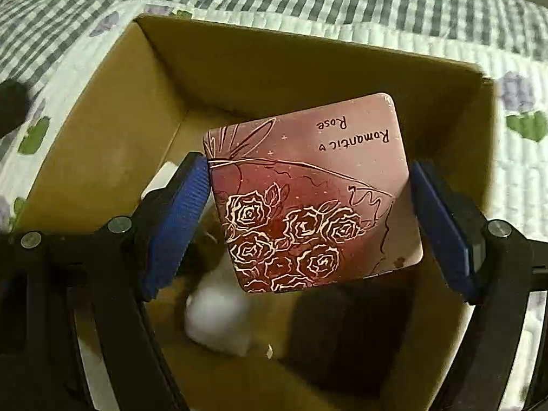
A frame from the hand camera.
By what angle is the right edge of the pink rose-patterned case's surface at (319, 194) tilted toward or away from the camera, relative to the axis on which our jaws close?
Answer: toward by 4 degrees
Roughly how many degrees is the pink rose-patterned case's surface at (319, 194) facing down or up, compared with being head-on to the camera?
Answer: down by 7 degrees
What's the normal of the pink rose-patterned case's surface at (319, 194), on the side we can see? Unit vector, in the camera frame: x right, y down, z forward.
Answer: (-0.18, 0.15, -0.97)
